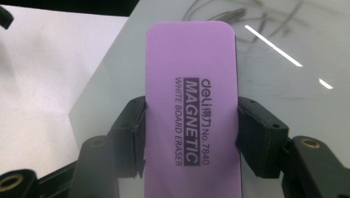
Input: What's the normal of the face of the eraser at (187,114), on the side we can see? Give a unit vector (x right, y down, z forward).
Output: x=-0.11, y=-0.07, z=-0.99
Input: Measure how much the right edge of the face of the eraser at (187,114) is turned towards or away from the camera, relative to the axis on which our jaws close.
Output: 7° towards.
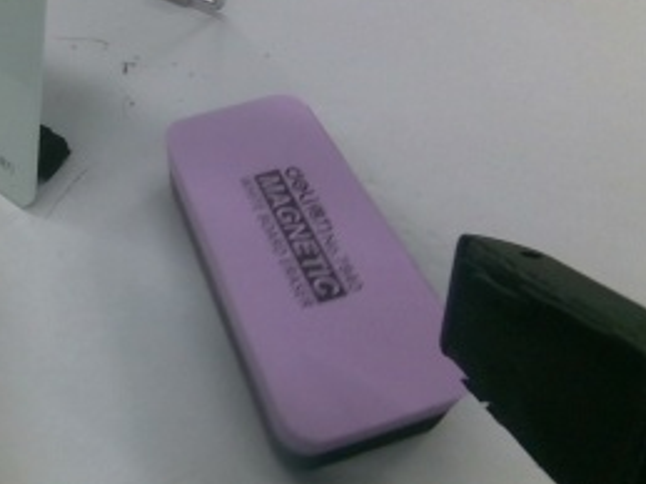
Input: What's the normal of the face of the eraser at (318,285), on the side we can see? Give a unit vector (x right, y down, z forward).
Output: x=0.15, y=-0.55, z=-0.82
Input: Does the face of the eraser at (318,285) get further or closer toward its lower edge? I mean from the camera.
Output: Closer.
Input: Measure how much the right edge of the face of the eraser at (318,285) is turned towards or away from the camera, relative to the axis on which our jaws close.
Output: 6° towards.
